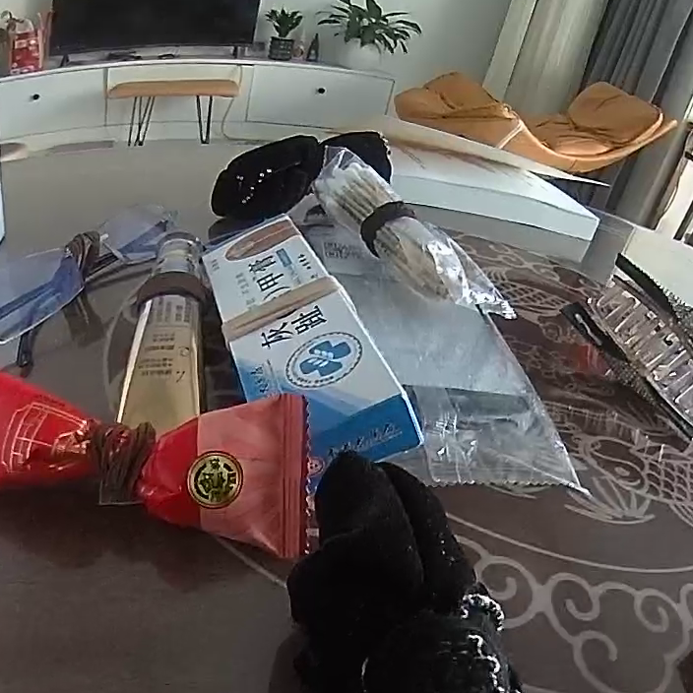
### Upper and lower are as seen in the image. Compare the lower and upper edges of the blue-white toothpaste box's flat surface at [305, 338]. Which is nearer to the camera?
Lower

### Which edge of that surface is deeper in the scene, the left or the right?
Left

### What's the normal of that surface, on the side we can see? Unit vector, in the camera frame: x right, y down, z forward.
x=-0.33, y=-0.72, z=-0.61

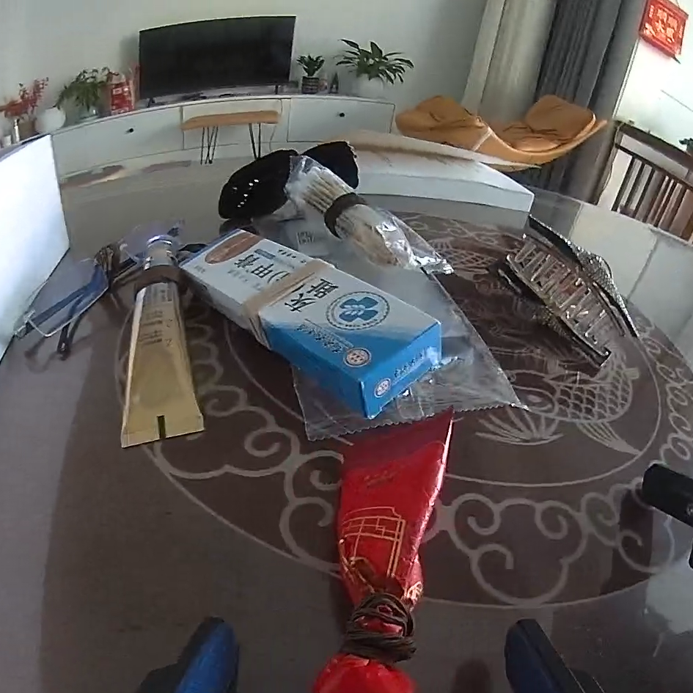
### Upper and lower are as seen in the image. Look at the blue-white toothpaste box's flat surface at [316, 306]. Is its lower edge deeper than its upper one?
No

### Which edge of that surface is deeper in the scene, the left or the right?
Left

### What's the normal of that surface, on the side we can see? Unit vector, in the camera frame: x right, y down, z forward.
x=-0.17, y=-0.71, z=-0.69

